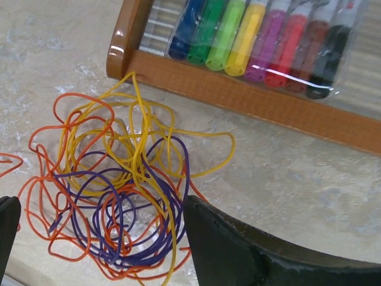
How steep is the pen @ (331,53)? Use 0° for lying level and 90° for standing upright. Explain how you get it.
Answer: Ends: lower (314,99); upper (352,0)
Axis, upper to lower (right, down, forward): (-0.31, 0.95, -0.07)
Up: (0.09, 0.04, -1.00)
Result: 5 degrees
